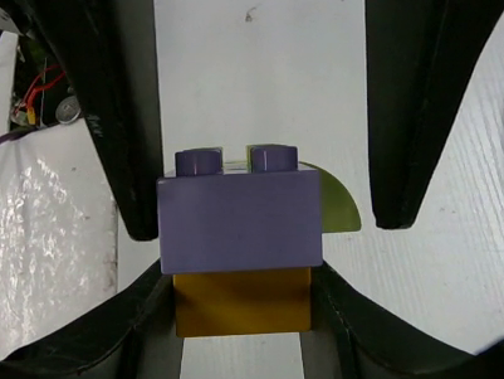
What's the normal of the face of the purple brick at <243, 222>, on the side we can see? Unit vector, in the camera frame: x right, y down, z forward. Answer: [-0.02, 0.03, -1.00]
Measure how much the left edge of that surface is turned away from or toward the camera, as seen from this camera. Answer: away from the camera by 2°
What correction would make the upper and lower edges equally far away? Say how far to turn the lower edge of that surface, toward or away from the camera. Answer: turn it toward the camera by 5°
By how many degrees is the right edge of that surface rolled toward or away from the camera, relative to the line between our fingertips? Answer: toward the camera by 1°
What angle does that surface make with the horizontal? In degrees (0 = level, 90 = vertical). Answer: 28°
